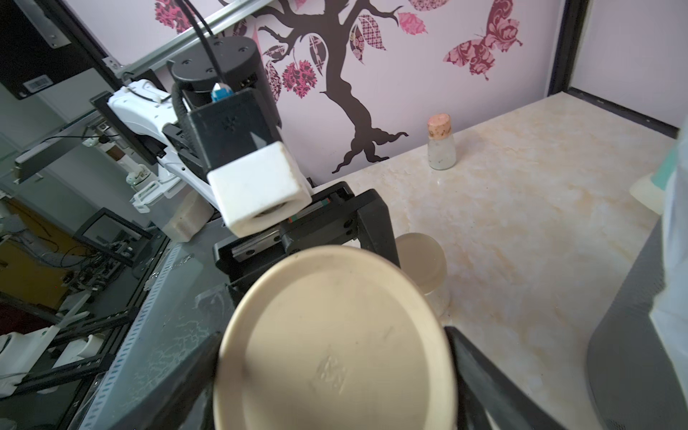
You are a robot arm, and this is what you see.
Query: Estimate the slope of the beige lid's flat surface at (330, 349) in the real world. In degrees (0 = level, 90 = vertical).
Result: 31 degrees
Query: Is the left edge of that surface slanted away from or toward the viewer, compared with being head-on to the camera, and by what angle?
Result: Away by 5 degrees
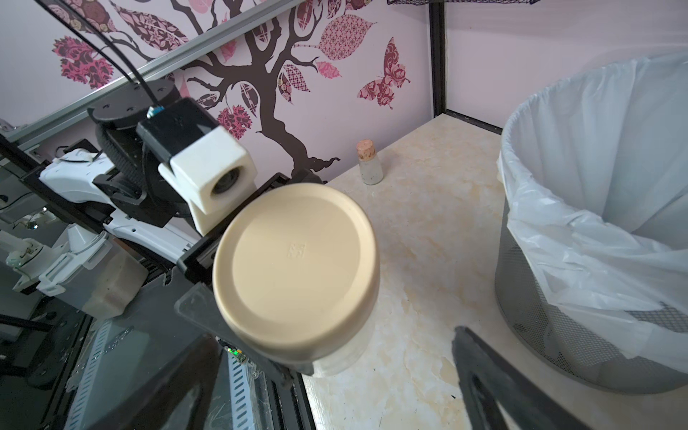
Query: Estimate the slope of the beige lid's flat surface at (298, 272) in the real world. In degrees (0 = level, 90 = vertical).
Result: 17 degrees
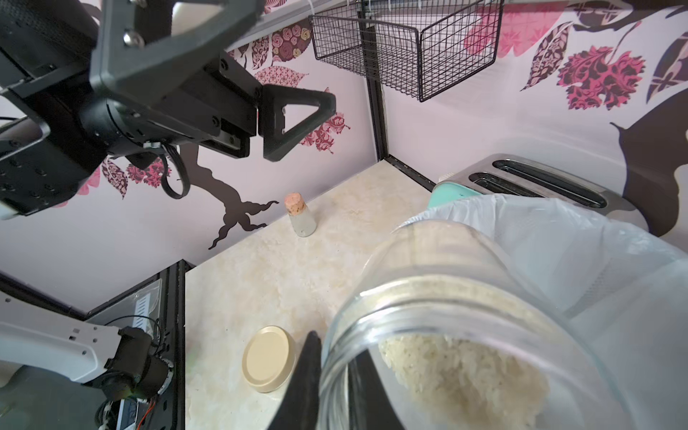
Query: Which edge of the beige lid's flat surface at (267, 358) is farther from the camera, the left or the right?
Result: Left
